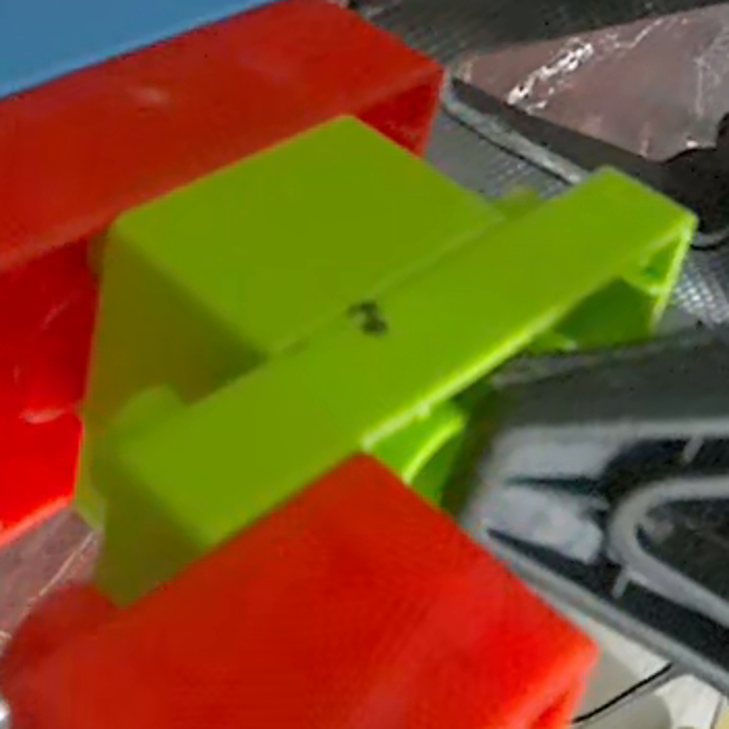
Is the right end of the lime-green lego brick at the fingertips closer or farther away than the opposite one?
farther away

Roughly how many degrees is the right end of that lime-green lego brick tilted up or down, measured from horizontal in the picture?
up by 28°

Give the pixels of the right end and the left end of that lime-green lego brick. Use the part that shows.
x=687, y=209 and x=79, y=538

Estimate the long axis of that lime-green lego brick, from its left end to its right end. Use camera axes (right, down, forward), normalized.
(0.68, -0.34, 0.65)

